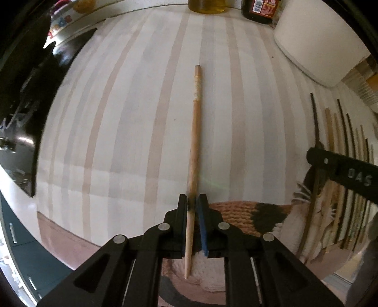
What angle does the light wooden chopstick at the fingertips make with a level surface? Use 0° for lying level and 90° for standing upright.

0 deg

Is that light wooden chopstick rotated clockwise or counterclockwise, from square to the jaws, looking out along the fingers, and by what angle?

Clockwise by 3 deg

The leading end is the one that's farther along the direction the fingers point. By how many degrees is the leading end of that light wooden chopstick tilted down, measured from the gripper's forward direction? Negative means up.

-67

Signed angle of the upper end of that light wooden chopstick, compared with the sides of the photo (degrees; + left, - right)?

-3

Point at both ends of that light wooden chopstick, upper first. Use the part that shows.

x=199, y=65 and x=186, y=279

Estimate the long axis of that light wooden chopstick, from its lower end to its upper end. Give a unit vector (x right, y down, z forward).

x=0.06, y=-0.98, z=0.19

